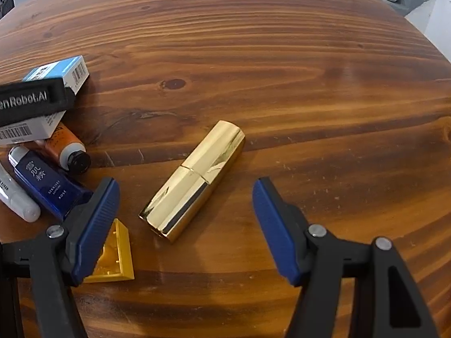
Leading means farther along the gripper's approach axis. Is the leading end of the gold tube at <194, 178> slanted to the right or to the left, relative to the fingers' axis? to the right
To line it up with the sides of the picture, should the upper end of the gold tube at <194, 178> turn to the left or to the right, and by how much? turn it 39 degrees to the left
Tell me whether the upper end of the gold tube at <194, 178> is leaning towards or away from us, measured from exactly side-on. away from us
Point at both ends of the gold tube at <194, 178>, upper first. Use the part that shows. <235, 125> and <152, 229>
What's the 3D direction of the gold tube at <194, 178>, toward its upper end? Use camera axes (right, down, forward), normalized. (0.53, -0.73, 0.43)
